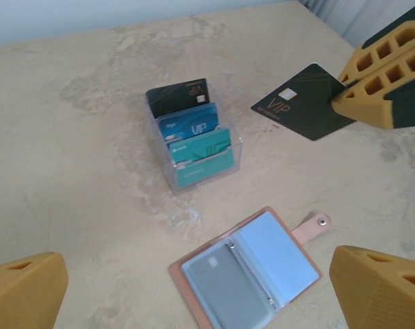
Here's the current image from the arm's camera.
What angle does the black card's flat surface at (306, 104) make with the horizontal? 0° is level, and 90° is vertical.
89°
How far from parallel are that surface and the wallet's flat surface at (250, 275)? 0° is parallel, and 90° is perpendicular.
89°
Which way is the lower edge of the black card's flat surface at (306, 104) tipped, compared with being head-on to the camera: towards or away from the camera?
away from the camera
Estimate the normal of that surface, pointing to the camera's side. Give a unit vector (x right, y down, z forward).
x=0.05, y=0.85, z=-0.53
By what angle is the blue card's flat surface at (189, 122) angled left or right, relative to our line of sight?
right by 27°
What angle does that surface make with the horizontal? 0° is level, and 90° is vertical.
46°
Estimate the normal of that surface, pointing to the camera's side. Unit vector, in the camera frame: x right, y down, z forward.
x=0.51, y=0.21, z=-0.83
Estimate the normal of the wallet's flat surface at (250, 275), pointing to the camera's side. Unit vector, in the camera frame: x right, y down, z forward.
x=0.23, y=-0.51, z=-0.83
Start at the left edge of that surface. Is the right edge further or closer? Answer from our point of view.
further
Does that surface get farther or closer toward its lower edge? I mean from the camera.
closer
